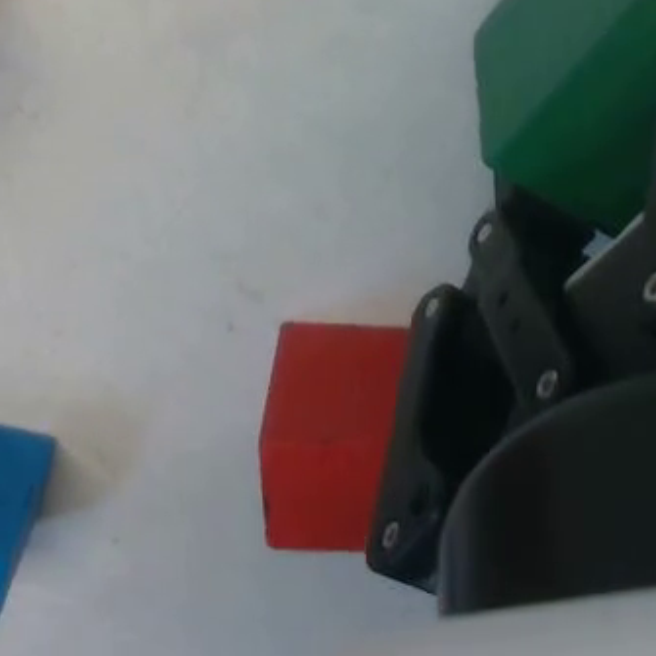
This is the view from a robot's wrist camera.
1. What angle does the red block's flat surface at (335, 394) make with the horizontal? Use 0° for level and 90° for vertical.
89 degrees
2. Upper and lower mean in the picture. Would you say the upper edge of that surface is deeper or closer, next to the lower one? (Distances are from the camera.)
deeper
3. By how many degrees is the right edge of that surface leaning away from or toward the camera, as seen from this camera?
toward by 2 degrees
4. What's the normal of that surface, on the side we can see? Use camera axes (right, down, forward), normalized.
x=-0.03, y=-0.72, z=-0.69
